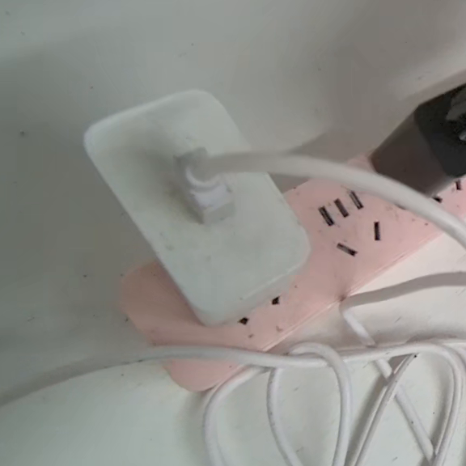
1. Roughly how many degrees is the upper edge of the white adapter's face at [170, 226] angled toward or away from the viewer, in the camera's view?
away by 15°
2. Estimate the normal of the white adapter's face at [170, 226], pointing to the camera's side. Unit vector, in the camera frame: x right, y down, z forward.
(-0.01, -0.25, -0.97)
